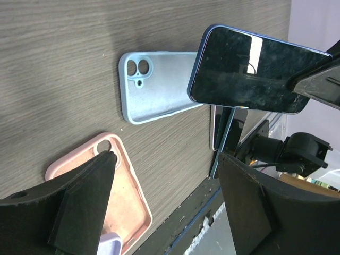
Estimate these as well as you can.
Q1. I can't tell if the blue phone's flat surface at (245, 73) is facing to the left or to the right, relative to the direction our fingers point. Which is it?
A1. right

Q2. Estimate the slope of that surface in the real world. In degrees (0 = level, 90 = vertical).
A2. 36 degrees

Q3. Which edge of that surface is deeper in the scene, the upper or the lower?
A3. lower

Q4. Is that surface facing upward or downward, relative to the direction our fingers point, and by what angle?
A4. up by 18 degrees

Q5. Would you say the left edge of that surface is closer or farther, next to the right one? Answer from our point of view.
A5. closer

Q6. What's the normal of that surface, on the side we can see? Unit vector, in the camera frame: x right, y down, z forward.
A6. x=0.23, y=0.51, z=-0.83

